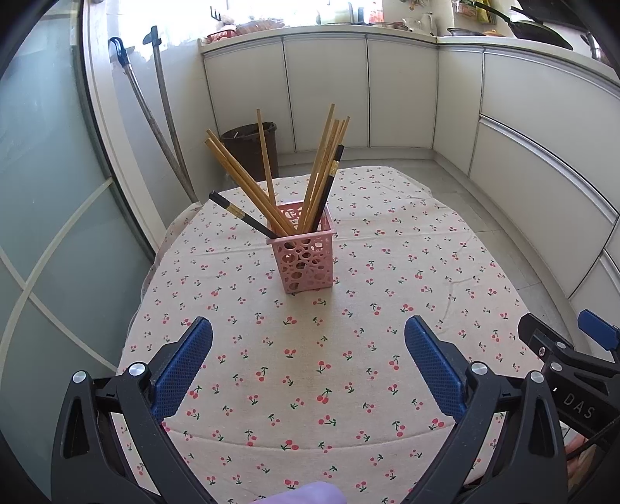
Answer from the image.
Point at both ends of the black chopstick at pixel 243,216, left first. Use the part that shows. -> 209,193 and 277,238
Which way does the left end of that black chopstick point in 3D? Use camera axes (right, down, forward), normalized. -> x=-0.58, y=-0.41, z=-0.70
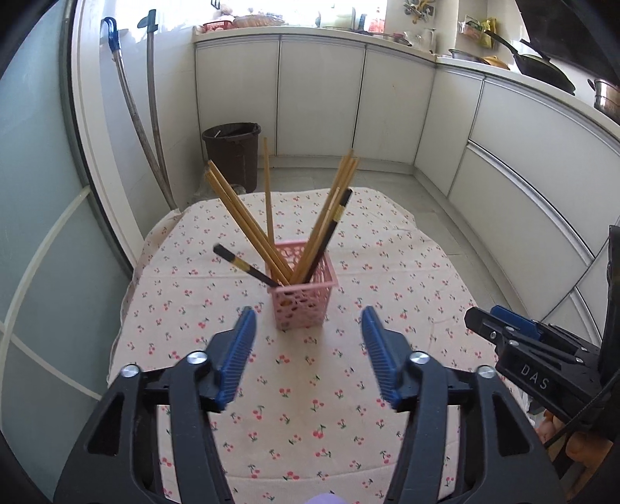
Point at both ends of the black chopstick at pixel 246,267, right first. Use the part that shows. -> 279,288 and 213,246
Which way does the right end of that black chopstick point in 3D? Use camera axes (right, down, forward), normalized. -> x=0.44, y=0.44, z=0.78
